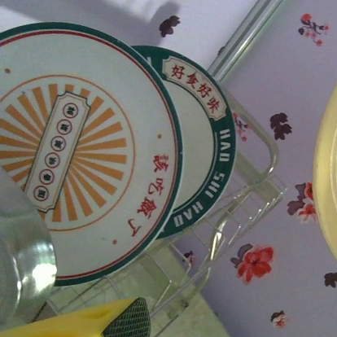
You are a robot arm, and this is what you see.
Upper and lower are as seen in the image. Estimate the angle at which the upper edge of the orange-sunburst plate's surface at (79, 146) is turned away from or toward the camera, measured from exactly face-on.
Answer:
7 degrees away
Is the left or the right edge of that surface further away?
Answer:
Left
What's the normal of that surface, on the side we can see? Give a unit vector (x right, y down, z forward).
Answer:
x=-0.31, y=-0.05, z=-0.95
